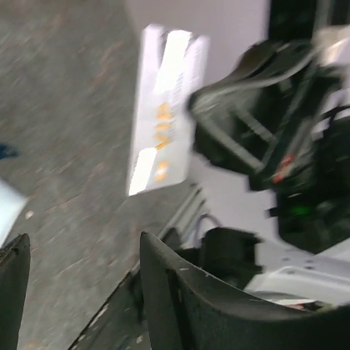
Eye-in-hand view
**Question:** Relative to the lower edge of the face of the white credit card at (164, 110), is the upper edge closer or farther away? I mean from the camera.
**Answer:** Closer

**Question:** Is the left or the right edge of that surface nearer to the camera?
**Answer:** Left

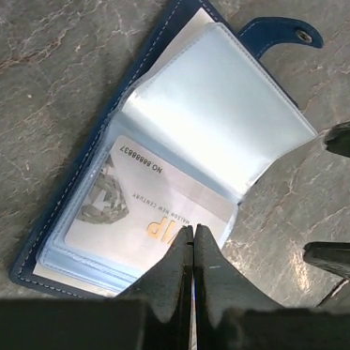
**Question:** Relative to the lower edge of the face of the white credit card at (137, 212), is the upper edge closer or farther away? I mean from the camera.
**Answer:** Closer

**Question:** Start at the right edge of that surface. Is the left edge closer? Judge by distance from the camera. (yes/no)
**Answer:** Yes

